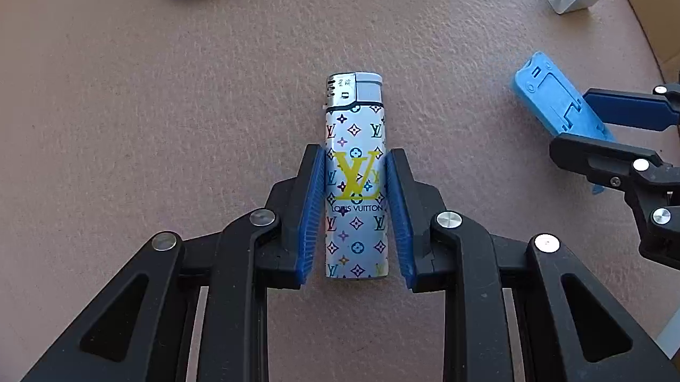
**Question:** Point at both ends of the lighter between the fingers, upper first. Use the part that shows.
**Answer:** <353, 72> and <359, 279>

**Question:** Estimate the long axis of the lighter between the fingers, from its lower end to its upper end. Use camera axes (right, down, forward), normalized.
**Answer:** x=-0.02, y=-1.00, z=0.04

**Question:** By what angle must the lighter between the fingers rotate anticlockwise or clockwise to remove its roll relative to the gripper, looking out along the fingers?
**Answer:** Turn it clockwise by 2 deg

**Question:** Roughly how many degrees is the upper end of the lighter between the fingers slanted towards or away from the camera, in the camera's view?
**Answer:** Away from the camera by 5 deg

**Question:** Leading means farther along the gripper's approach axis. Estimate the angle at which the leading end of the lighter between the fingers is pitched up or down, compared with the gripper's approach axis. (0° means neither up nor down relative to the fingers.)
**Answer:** Up by 51 deg

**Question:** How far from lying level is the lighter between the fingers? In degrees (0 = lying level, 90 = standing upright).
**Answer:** 2 deg

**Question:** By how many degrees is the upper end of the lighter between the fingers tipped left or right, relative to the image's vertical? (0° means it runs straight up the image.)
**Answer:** Left by 2 deg

